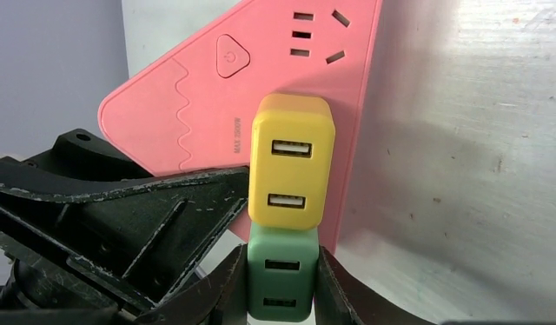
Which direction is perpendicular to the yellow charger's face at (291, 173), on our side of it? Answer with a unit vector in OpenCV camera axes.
[-0.07, 0.21, -0.97]
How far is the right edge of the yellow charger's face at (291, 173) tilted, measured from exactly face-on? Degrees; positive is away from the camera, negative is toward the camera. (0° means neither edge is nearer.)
-2
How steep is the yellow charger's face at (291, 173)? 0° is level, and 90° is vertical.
49 deg
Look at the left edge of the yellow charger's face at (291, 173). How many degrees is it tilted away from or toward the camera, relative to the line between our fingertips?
3 deg away from the camera
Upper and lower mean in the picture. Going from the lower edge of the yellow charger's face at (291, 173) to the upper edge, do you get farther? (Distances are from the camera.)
no
